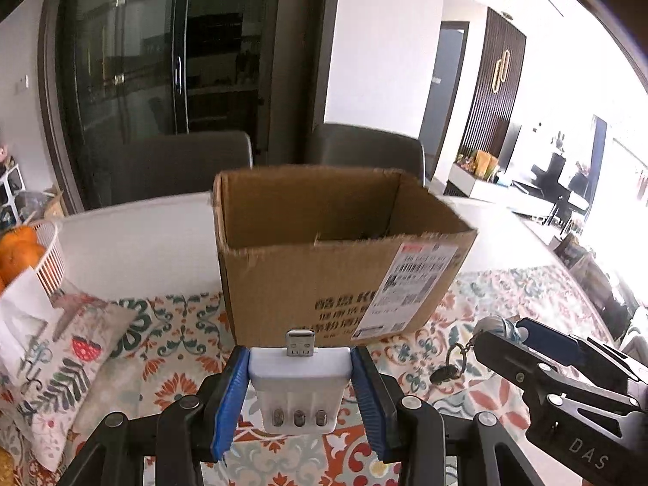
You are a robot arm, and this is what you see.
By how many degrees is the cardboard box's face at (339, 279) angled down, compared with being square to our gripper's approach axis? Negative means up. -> 31
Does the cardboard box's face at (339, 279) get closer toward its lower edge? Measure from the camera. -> no
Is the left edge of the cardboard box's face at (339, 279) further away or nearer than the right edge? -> nearer
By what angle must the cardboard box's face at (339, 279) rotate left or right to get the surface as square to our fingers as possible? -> turn it left by 17 degrees
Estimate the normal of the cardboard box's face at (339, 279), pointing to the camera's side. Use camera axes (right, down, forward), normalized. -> [0.32, 0.59, -0.74]
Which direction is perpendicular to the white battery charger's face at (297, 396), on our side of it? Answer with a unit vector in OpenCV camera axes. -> [0.11, 0.39, -0.91]
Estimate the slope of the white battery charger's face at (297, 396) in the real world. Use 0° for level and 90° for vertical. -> 76 degrees
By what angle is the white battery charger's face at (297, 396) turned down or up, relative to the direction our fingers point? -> down by 17 degrees
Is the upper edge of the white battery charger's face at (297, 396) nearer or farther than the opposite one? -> nearer
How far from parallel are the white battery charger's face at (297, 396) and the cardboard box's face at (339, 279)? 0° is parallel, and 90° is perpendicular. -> 19 degrees
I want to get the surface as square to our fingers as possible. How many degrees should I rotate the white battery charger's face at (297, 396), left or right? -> turn it left by 1 degree
